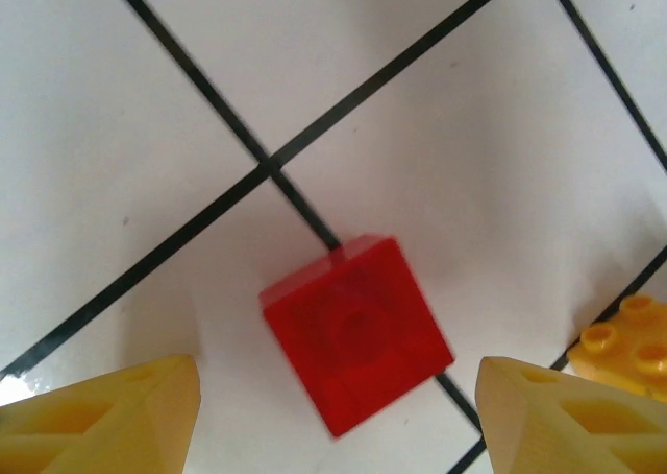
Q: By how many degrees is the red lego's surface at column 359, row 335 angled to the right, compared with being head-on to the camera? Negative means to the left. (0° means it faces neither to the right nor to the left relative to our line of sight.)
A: 14
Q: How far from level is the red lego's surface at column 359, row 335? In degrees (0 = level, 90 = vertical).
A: 3 degrees.
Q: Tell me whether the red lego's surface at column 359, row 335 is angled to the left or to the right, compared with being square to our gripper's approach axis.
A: Right.
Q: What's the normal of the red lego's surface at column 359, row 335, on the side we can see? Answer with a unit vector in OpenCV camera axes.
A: [0.18, 0.03, -0.98]
